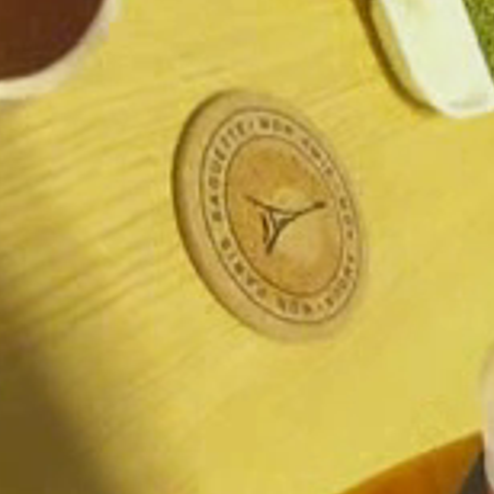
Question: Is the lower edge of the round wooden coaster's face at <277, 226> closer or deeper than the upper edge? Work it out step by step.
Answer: Normal (right, down, forward): x=0.67, y=-0.26, z=-0.70
Result: Closer.

